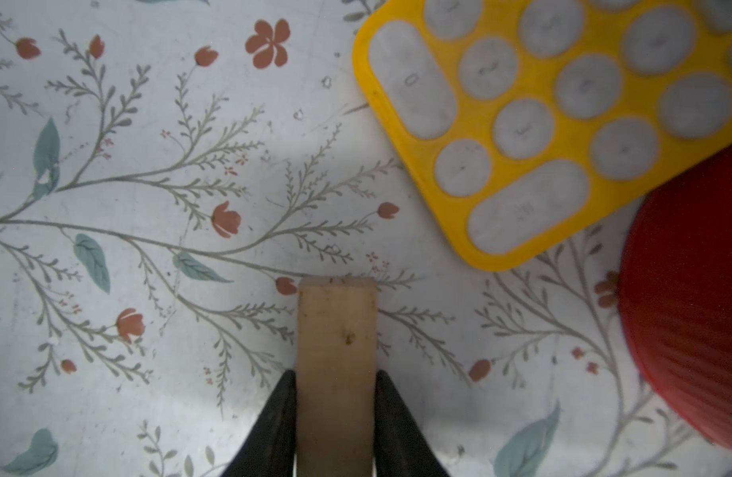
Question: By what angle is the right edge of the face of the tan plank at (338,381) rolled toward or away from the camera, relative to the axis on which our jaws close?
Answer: toward by 3°

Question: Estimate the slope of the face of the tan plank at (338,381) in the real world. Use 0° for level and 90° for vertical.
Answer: 2°

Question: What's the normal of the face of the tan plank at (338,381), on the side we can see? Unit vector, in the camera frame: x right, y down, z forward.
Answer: [0.07, 0.04, -1.00]

